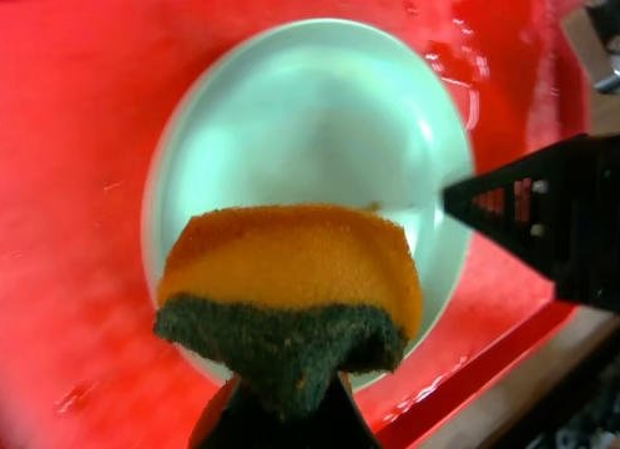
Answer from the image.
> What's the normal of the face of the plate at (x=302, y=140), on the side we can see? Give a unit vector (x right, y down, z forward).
[0.50, 0.16, -0.85]
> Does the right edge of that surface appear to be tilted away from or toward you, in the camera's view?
Away
